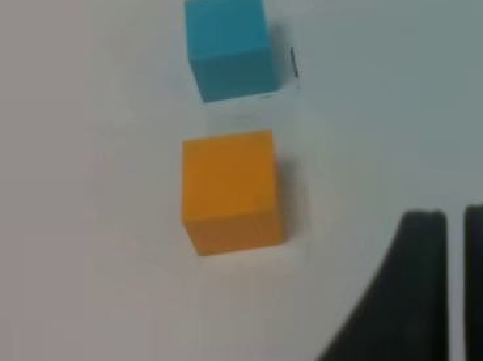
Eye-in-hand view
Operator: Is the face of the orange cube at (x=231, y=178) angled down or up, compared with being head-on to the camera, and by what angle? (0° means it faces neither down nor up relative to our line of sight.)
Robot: Up by 29°
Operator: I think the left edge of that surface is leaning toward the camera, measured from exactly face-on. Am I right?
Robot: Nope
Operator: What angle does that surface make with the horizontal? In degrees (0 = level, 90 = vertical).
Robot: 2°
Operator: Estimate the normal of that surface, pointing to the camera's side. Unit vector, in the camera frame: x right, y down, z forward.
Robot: [-0.14, -0.47, -0.87]
